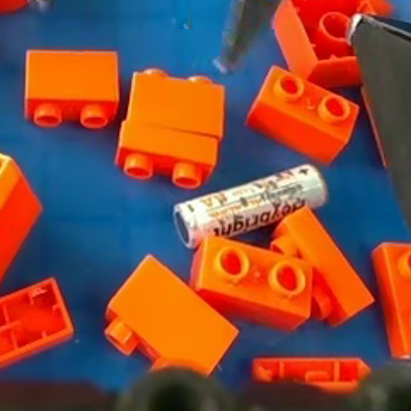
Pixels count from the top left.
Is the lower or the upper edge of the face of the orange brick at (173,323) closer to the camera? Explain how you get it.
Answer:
Normal (right, down, forward): x=0.16, y=-0.35, z=-0.92
Result: Lower
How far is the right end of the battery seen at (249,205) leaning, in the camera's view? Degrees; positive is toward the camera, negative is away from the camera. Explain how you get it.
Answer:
Ends: right (324,181); left (176,227)
Axis, left to right (right, down, forward): x=0.89, y=-0.28, z=0.35
Result: -24
